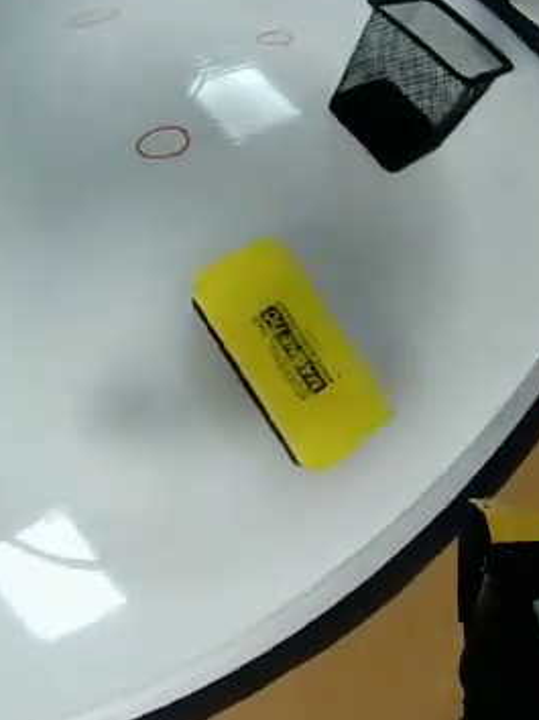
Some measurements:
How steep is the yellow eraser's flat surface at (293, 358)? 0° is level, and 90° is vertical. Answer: 2 deg.
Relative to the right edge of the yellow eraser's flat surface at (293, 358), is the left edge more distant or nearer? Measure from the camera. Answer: Nearer.
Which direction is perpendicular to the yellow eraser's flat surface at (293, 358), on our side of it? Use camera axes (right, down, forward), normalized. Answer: x=0.19, y=-0.18, z=-0.96
